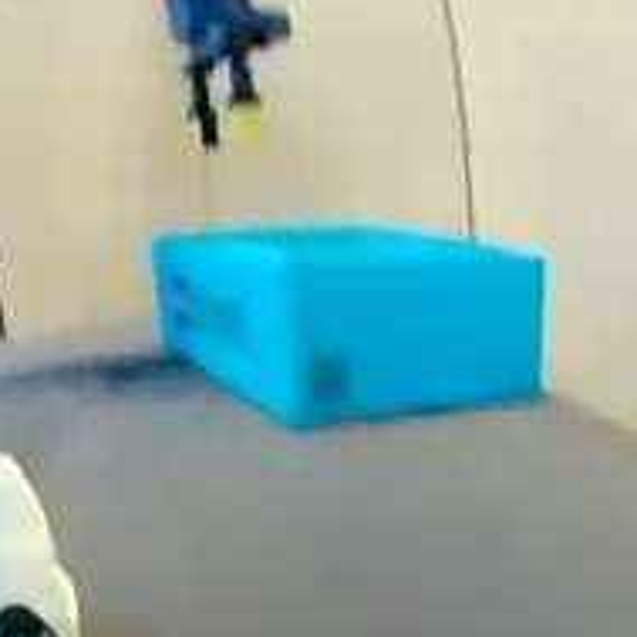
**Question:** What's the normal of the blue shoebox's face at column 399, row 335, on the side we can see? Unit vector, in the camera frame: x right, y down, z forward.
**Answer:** x=0.49, y=0.17, z=-0.86

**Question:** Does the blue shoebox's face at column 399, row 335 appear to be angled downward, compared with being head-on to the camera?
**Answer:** Yes.

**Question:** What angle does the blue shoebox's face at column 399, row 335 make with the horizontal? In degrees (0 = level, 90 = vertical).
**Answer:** 89 degrees.

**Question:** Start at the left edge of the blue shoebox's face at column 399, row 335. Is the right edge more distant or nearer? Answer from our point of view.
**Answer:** More distant.

